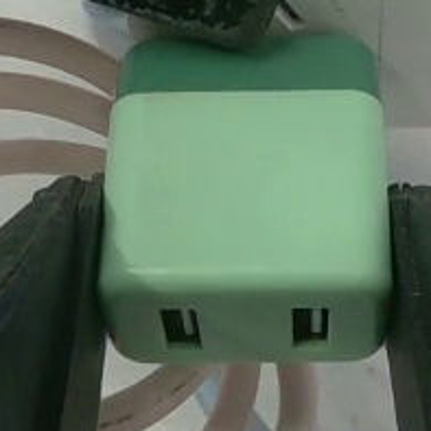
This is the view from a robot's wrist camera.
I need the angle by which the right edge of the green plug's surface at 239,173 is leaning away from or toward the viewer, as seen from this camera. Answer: 2° toward the viewer
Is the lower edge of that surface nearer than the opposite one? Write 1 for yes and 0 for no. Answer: 1
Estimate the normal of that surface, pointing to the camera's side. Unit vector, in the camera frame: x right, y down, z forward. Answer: [-0.06, -0.44, -0.89]
